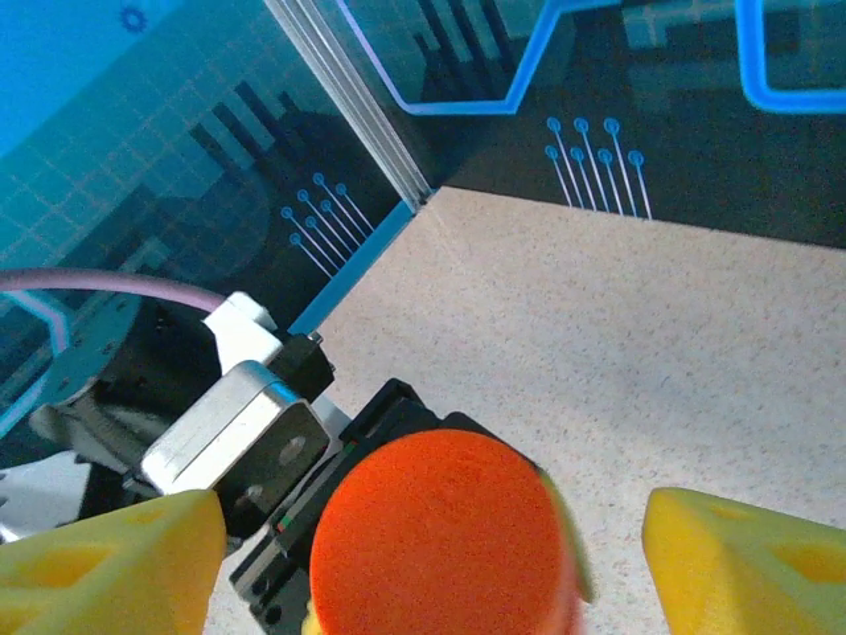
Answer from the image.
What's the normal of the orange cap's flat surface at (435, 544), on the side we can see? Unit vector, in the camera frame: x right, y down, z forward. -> [-0.19, -0.65, -0.73]
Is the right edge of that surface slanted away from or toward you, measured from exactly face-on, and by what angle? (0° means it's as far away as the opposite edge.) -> 10° toward
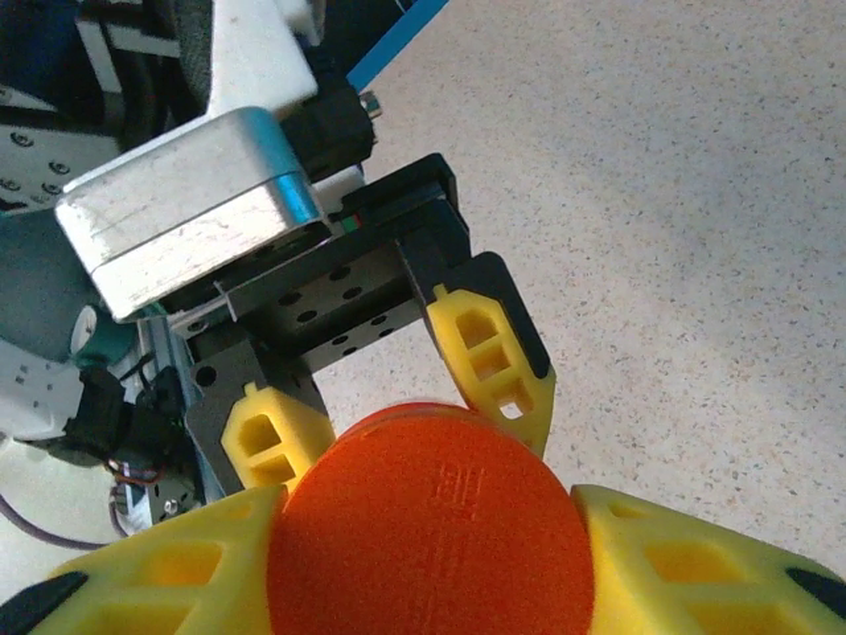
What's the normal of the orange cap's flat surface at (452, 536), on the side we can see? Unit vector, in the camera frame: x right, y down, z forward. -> [0.04, -0.27, -0.96]
